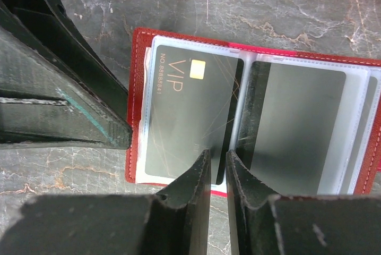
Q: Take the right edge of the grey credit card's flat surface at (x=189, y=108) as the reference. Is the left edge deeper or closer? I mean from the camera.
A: Deeper
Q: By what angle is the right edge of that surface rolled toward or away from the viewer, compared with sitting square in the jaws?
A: 12° toward the viewer
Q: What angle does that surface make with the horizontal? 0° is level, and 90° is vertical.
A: 5°
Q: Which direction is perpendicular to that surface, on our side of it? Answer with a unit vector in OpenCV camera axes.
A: x=-0.34, y=0.13, z=-0.93
